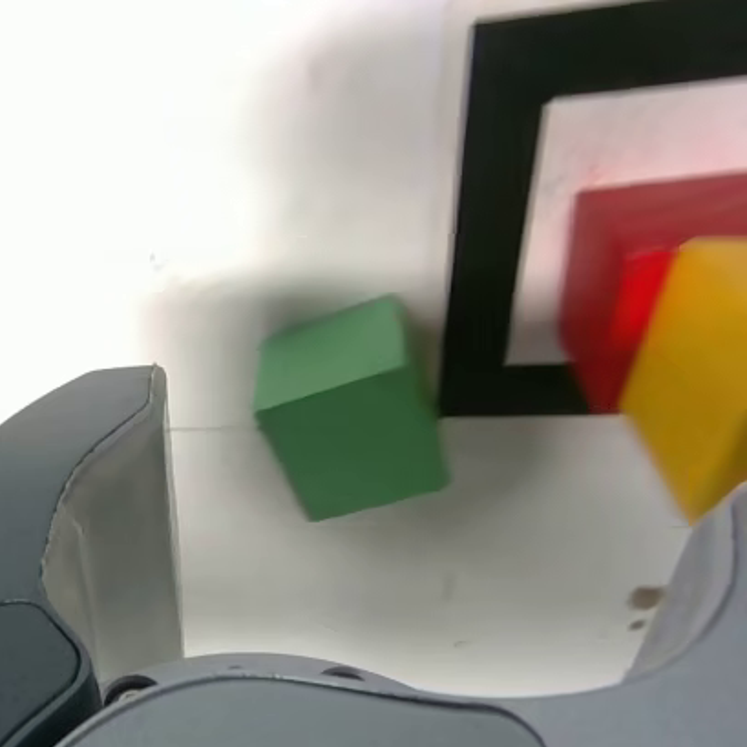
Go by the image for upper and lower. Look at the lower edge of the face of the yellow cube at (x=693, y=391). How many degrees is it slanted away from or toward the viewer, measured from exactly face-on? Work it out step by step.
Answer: Normal (right, down, forward): x=-0.99, y=-0.02, z=-0.11
Result: 4° toward
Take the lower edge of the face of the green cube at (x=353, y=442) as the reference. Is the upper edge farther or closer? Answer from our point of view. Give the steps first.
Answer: Normal (right, down, forward): x=0.03, y=0.50, z=-0.86
Result: closer
